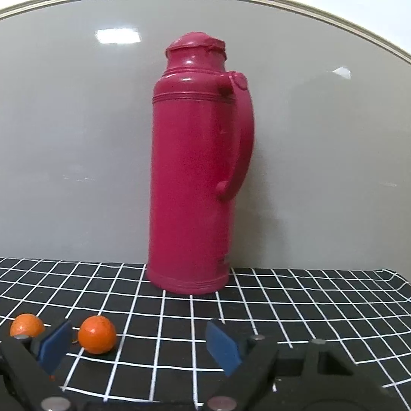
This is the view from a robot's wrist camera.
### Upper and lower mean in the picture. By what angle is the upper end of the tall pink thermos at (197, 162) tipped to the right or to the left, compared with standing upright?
2° to the right

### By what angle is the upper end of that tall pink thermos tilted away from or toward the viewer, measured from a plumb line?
1° away from the viewer

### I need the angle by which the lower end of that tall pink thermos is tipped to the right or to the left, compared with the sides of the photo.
4° to the left

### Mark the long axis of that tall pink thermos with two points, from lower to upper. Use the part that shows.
(183, 294) and (203, 32)

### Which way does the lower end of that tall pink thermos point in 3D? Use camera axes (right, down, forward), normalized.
(-0.11, 0.98, 0.16)

